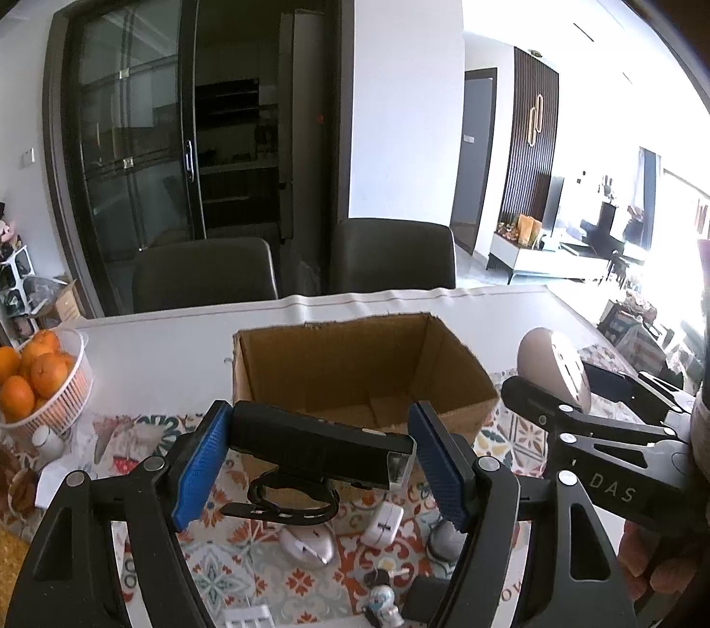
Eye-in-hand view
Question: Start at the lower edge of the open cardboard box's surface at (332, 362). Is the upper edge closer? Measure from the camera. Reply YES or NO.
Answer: YES

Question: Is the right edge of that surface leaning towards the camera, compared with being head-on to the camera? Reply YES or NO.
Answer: NO

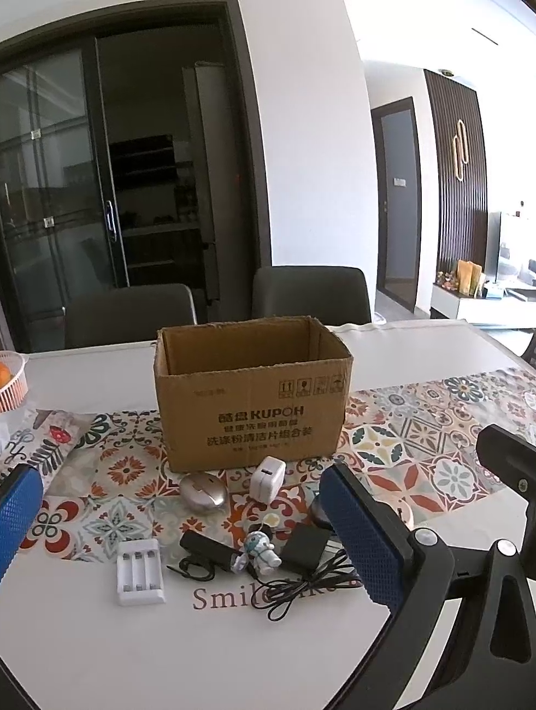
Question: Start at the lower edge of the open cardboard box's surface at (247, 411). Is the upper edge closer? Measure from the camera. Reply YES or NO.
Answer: YES

